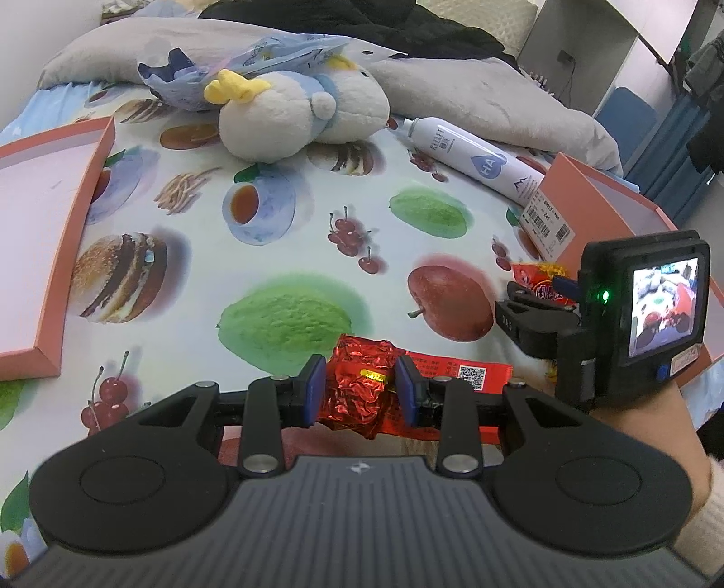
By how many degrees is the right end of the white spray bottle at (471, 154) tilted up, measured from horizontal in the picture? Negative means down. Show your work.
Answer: Ends: right (536, 191); left (403, 123)
Result: -27
